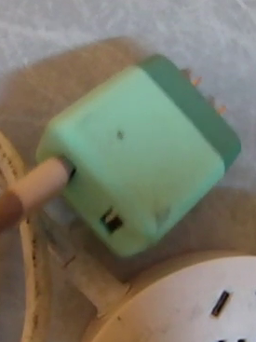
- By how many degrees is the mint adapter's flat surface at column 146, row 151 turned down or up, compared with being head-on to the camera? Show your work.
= Normal (right, down, forward): [0.18, -0.20, -0.96]
Result: 15° up
